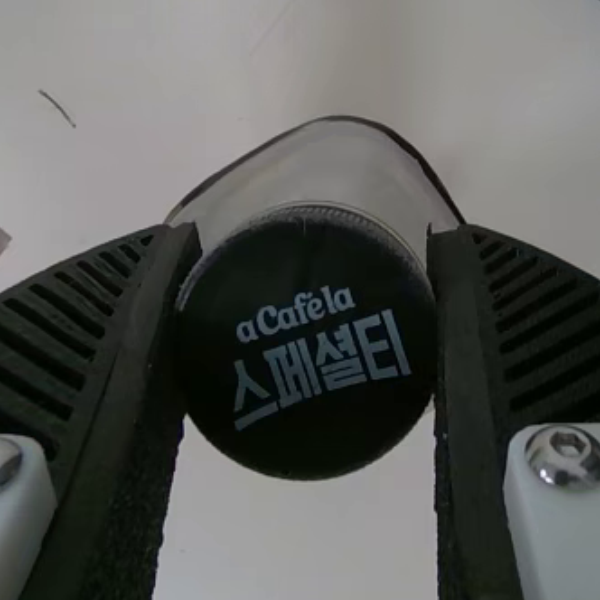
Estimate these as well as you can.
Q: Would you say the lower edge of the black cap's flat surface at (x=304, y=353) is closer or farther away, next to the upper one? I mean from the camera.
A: Farther away
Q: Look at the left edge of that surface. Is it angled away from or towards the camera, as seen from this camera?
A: Away
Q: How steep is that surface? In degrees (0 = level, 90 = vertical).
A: 11°
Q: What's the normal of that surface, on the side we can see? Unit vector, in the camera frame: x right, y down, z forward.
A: [-0.14, 0.29, -0.95]
